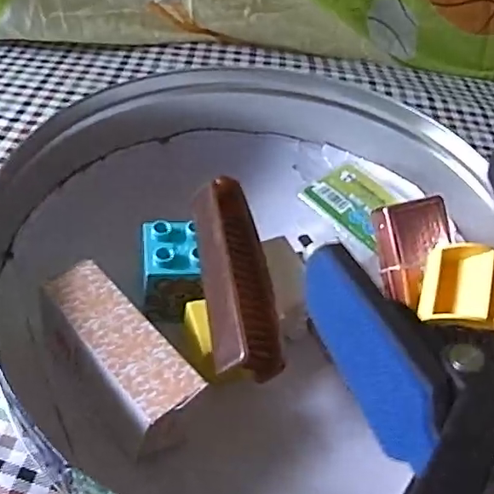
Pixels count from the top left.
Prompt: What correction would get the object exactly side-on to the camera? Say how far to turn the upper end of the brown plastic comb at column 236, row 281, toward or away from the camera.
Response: Turn it 32° toward the camera.

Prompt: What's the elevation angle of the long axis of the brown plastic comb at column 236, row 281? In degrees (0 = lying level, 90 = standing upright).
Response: 6°.

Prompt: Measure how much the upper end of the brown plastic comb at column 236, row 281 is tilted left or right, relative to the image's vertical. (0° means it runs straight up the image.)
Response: 11° left.

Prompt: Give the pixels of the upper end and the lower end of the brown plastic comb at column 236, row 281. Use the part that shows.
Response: column 214, row 178 and column 254, row 384

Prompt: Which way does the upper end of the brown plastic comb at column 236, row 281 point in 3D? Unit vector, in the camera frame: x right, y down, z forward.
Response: [-0.20, -0.81, 0.56]

